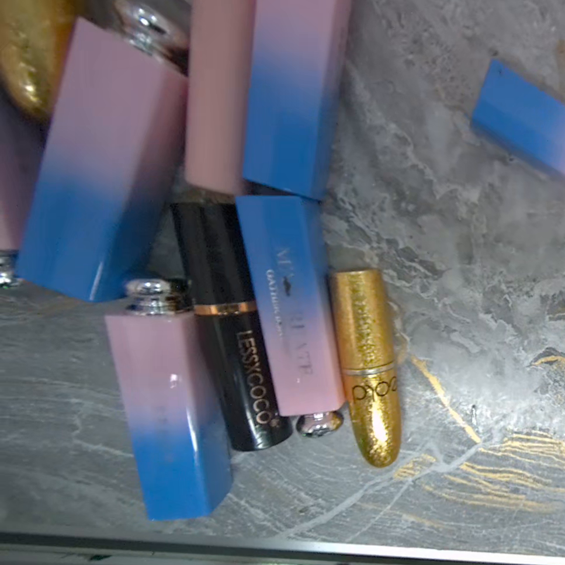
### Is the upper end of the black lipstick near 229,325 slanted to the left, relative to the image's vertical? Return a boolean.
True

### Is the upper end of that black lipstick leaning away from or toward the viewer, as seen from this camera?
Toward.

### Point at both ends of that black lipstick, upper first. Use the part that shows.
195,187 and 261,450

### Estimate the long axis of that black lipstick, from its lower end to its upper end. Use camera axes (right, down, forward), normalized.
x=-0.15, y=-0.99, z=-0.07

